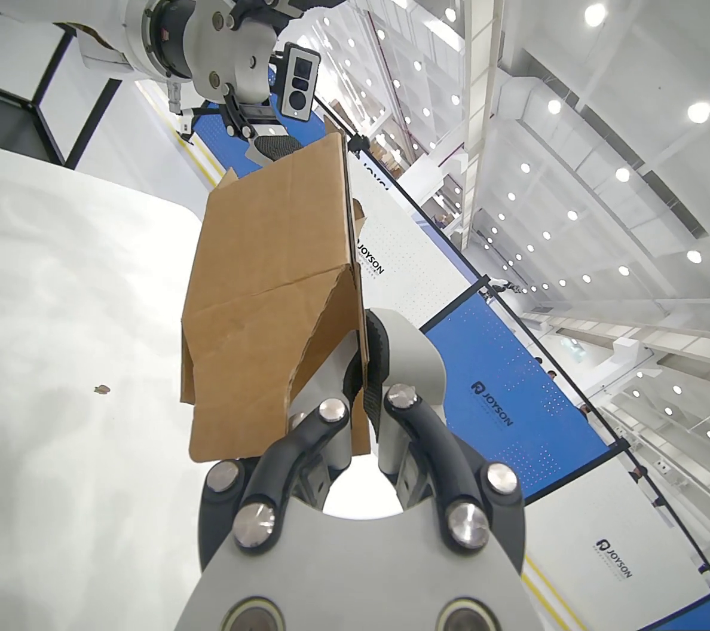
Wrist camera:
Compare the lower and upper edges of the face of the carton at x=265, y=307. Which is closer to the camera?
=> lower
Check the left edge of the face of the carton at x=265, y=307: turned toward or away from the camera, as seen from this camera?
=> away
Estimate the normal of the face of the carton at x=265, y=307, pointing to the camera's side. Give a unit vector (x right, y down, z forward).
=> (-0.32, -0.38, -0.87)
